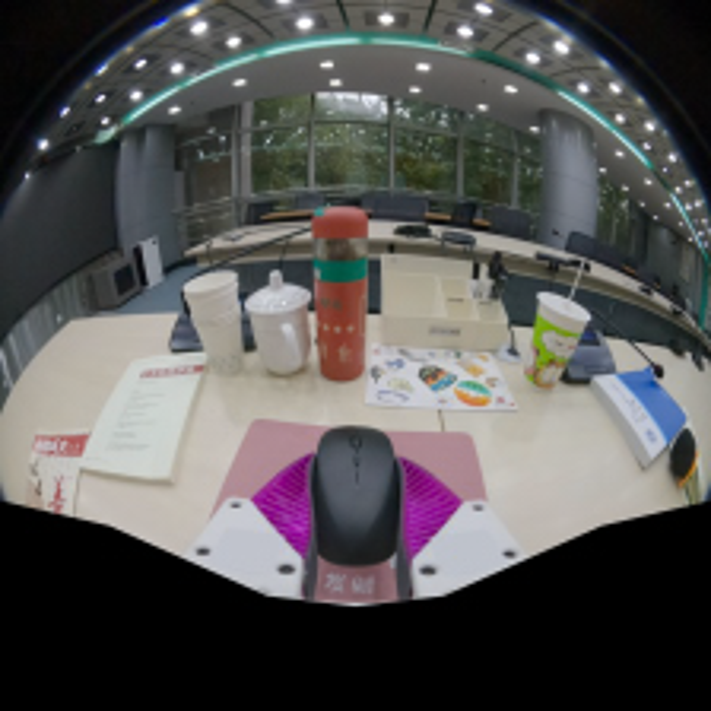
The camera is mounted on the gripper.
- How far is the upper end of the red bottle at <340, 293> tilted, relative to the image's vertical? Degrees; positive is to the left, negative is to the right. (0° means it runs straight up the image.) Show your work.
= Ends: upper <342, 207>; lower <339, 379>
Result: -1
